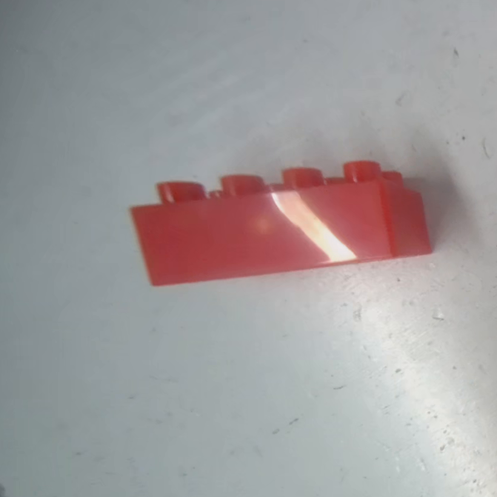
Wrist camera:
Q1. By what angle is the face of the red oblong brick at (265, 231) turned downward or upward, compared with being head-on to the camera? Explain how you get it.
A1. Normal (right, down, forward): x=-0.58, y=0.08, z=-0.81
Result: Downward by 3 degrees

